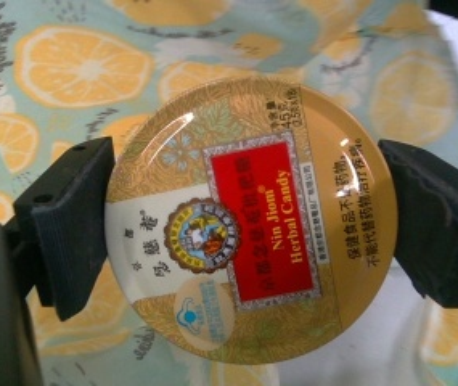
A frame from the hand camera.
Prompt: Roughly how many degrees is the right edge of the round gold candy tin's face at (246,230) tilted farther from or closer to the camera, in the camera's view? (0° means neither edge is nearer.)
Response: 3° farther

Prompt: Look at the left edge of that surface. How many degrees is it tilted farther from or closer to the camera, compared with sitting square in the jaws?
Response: 1° farther

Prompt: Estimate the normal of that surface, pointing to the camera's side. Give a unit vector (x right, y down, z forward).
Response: [0.00, 0.03, -1.00]

